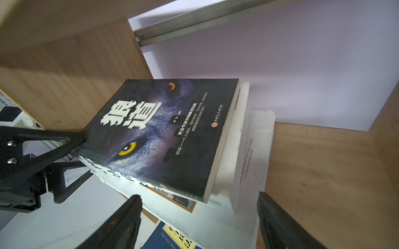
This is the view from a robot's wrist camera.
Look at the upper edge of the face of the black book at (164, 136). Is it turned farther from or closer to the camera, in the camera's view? farther
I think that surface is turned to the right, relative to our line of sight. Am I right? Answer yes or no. no
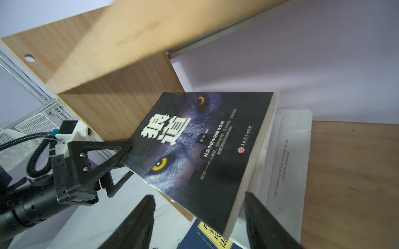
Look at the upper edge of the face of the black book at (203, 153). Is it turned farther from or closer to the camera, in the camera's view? farther
